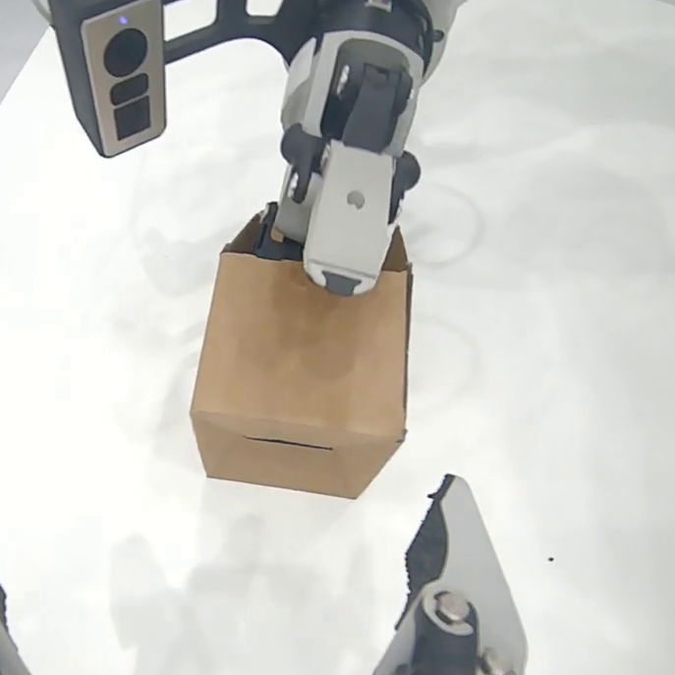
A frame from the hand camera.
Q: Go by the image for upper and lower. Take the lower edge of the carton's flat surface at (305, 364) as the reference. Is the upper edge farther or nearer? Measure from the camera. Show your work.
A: Normal (right, down, forward): (0.17, -0.53, -0.83)
Result: Farther.
